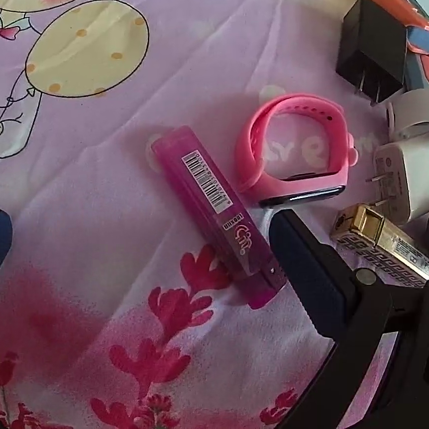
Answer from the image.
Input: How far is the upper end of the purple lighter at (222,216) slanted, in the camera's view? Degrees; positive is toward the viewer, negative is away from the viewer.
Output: 1
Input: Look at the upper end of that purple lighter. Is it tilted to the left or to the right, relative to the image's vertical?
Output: Left
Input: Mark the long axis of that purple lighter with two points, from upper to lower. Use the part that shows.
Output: (167,133) and (274,299)
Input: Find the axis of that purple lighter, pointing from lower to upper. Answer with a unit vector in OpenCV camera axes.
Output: [-0.54, -0.84, 0.00]
